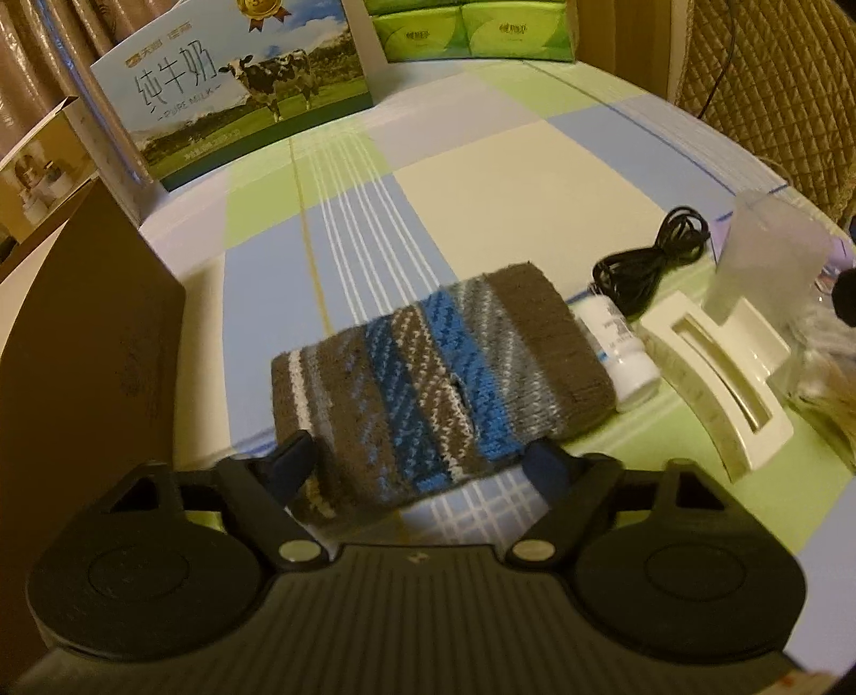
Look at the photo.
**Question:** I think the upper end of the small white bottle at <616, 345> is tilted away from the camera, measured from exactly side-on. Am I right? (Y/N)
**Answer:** Y

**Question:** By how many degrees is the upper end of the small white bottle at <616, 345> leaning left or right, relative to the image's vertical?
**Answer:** 33° left.

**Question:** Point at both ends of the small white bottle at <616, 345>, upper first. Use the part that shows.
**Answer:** <582, 295> and <648, 397>

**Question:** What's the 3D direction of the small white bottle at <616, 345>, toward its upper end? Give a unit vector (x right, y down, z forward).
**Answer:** x=-0.34, y=-0.79, z=0.50

